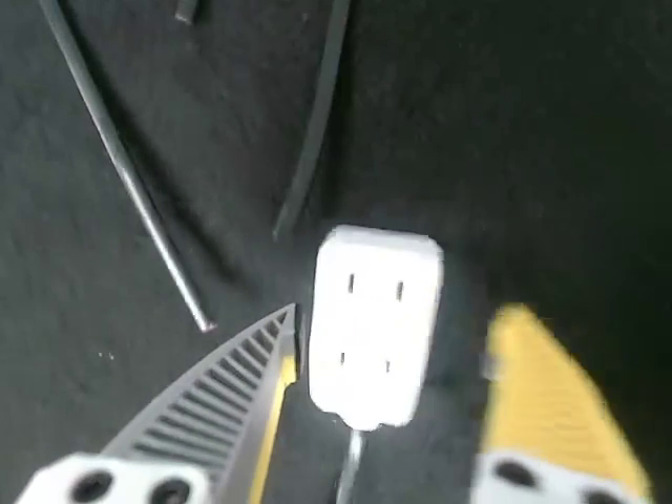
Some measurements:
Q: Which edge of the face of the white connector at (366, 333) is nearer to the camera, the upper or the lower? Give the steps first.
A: Normal (right, down, forward): [-0.16, 0.24, -0.96]
Result: upper
